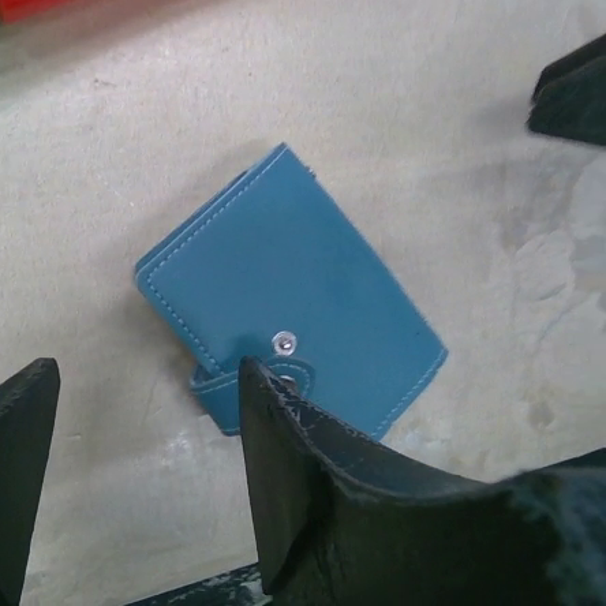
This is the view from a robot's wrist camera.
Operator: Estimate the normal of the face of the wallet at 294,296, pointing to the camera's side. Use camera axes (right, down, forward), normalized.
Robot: x=0.50, y=-0.03, z=-0.86
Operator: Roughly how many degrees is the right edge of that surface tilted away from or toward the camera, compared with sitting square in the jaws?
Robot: Away from the camera by 16 deg
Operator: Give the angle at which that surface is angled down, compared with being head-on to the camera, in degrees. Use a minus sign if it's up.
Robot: -2
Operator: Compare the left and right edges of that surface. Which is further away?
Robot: The right edge
